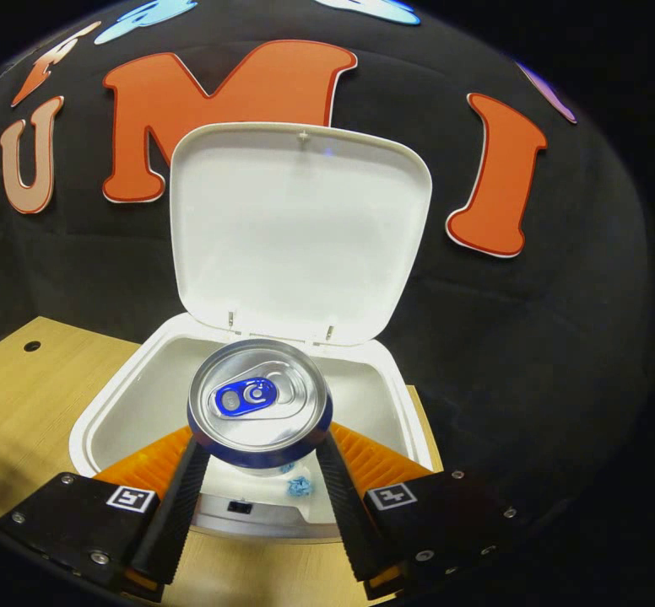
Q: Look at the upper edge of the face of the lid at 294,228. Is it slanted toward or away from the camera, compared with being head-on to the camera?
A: Toward.
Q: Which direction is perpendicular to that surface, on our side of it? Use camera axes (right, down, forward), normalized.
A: (0.01, 0.50, -0.86)
